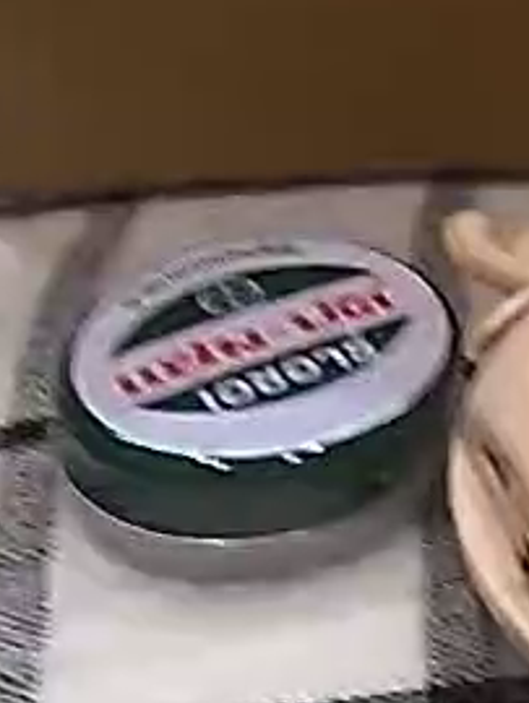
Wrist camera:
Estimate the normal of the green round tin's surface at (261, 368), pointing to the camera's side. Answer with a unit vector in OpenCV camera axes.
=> [-0.04, -0.77, -0.64]
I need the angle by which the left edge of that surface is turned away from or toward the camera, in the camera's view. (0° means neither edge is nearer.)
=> Away by 4°.
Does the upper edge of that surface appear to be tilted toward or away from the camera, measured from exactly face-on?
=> Away.
